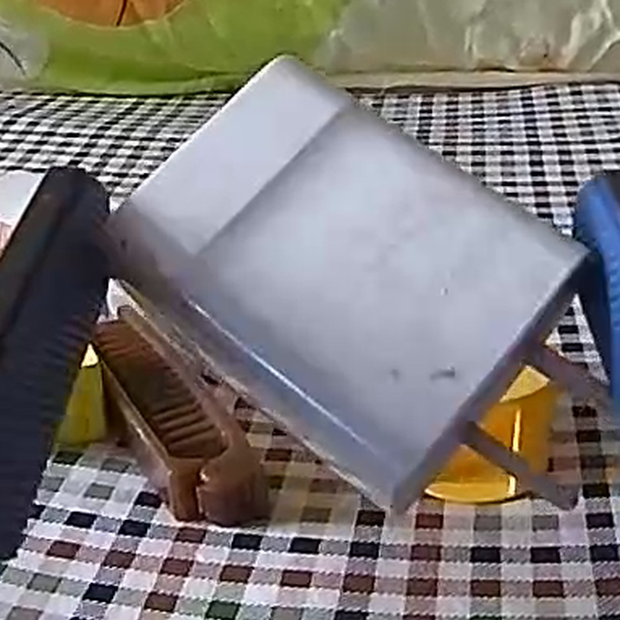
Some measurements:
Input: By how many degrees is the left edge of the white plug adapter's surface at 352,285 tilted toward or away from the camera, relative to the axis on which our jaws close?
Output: Away by 4°
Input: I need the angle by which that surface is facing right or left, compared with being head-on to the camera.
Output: Left by 3°
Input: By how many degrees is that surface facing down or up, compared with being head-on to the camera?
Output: Up by 21°
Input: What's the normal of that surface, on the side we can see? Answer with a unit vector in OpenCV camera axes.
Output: [-0.09, -0.34, -0.94]
